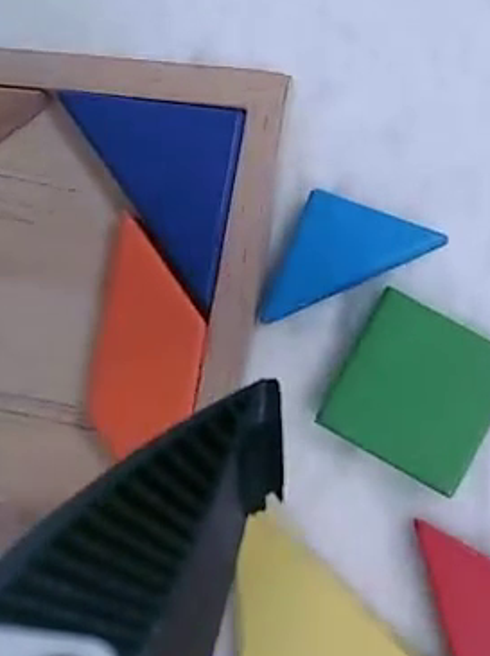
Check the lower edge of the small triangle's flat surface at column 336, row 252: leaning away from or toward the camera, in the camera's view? Toward the camera.
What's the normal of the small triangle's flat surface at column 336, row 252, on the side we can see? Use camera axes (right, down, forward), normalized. x=-0.19, y=-0.07, z=-0.98
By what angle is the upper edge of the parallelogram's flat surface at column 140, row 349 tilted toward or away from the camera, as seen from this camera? 1° away from the camera.
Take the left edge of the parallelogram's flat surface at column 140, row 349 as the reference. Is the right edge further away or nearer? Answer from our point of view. Nearer.
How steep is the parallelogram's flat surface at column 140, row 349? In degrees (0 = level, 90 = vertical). 2°.
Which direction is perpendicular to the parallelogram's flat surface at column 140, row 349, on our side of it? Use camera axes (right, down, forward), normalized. x=-0.16, y=-0.04, z=-0.99
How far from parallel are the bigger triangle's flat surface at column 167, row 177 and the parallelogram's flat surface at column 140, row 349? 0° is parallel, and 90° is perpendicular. 1°.
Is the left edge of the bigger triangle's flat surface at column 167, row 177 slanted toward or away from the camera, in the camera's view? Away from the camera.
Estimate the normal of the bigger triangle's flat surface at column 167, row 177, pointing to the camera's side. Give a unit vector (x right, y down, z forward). x=-0.17, y=-0.05, z=-0.98
